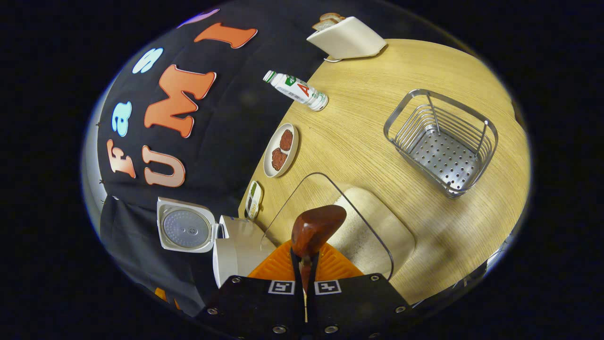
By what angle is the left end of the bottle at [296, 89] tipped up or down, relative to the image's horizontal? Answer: up by 28 deg
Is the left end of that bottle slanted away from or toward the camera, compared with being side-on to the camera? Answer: toward
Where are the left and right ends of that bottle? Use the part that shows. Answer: [265, 74] and [325, 106]
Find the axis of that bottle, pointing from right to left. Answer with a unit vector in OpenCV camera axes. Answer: [-0.81, -0.35, -0.47]
